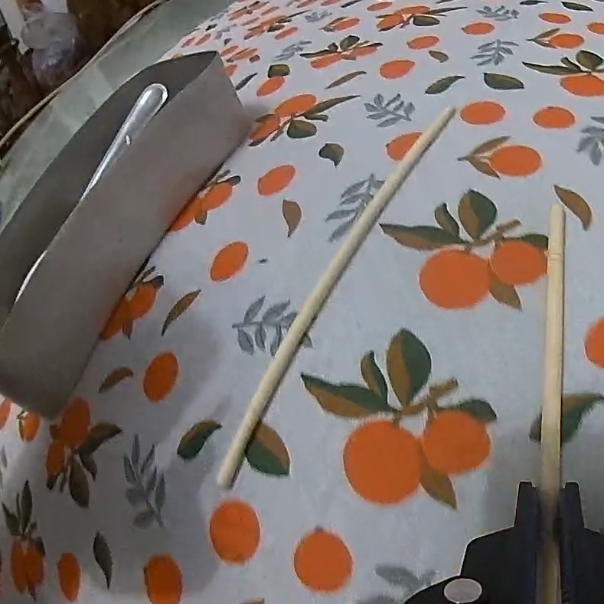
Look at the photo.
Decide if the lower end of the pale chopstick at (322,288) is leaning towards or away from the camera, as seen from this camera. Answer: Towards the camera.
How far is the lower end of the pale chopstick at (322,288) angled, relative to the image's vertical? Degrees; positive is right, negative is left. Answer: -31
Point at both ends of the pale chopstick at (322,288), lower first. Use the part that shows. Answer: (222,488) and (453,107)
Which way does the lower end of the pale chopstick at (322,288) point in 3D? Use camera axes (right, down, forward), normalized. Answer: (-0.50, 0.81, -0.30)
